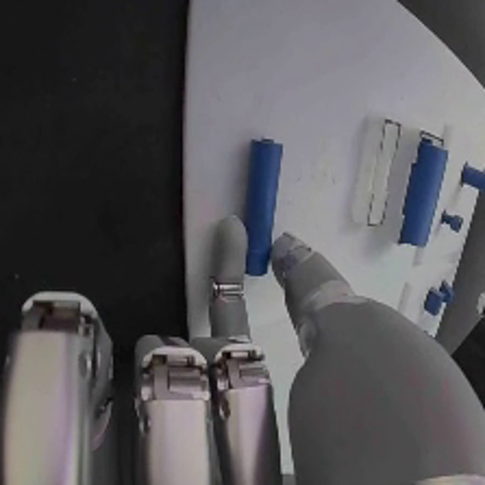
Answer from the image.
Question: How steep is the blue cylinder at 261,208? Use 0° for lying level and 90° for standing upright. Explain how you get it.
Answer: Ends: upper 267,139; lower 256,275
Axis, lower to upper (right, down, forward): x=0.06, y=-0.94, z=-0.34
Up: x=0.47, y=0.32, z=-0.82
Result: 0 deg

